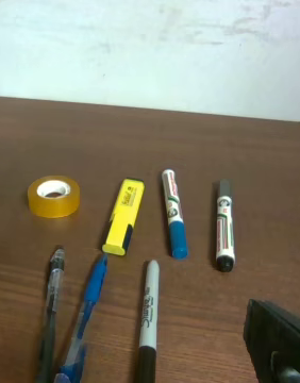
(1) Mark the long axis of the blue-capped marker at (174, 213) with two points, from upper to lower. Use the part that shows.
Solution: (167, 169) and (181, 259)
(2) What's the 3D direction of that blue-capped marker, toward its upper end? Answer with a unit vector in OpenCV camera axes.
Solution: (-0.05, -0.63, 0.78)
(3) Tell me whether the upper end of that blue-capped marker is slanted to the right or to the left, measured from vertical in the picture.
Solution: Left.
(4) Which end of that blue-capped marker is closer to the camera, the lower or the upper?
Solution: Lower.
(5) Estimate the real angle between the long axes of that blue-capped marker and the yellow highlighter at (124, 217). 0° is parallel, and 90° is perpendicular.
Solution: 11°.
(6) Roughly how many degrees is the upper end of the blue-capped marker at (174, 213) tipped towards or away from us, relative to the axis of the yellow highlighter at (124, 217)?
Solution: Towards by 3°.
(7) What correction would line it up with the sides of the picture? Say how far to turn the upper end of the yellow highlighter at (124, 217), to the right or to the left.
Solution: Turn it left by 16°.
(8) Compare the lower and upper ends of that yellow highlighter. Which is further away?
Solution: Upper.
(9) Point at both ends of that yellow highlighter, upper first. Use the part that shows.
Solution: (135, 179) and (112, 254)
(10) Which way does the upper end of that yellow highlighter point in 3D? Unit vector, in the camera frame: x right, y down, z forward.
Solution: (0.13, -0.59, 0.80)
